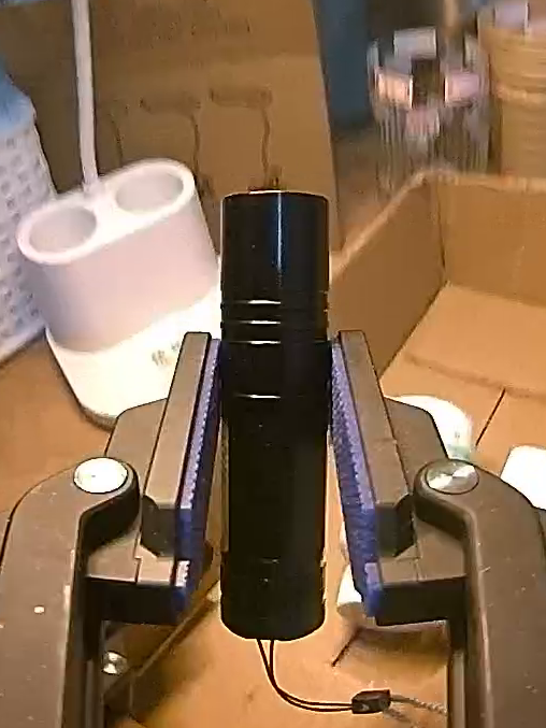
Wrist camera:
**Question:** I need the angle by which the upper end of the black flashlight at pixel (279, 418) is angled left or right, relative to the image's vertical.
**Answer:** 0°

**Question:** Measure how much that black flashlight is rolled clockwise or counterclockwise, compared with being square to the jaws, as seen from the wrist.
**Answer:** 0°

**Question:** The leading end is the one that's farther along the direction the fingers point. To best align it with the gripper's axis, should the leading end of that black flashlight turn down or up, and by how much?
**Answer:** turn it 62° down

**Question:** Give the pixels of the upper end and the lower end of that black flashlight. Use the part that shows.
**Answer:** (279, 190) and (278, 642)

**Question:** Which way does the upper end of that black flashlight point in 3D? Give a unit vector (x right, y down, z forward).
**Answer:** (0.00, -1.00, -0.05)

